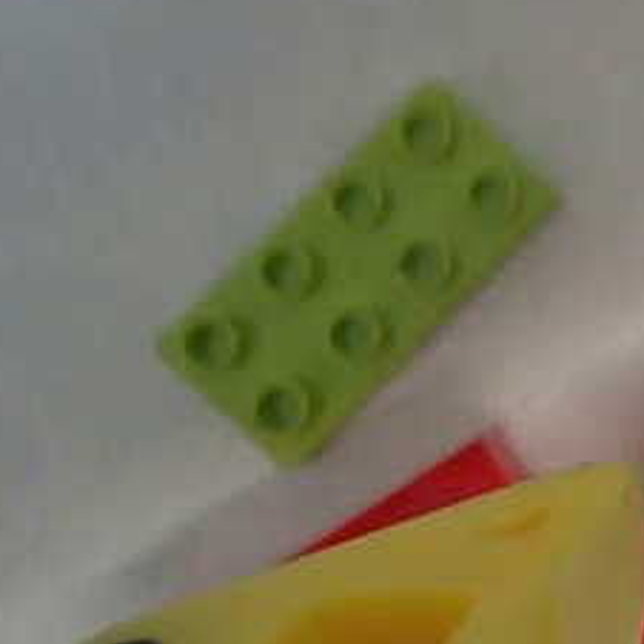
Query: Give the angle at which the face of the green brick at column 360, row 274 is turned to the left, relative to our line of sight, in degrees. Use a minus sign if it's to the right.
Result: 15
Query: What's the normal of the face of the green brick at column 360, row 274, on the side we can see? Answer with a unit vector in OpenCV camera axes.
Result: (-0.29, 0.03, -0.96)
